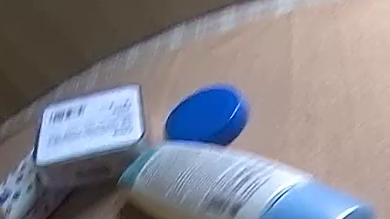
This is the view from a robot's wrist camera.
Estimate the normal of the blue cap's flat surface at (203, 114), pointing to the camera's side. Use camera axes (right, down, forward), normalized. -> x=-0.50, y=-0.66, z=-0.56
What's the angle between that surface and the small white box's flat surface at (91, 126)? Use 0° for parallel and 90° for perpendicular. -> 25 degrees
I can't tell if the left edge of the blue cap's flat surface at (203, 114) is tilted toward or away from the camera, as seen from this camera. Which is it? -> away from the camera
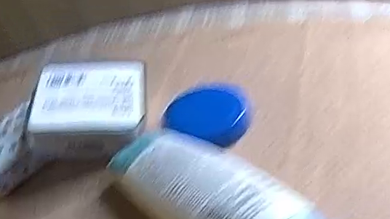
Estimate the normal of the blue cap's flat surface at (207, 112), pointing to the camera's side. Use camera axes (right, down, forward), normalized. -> x=-0.30, y=-0.71, z=-0.63
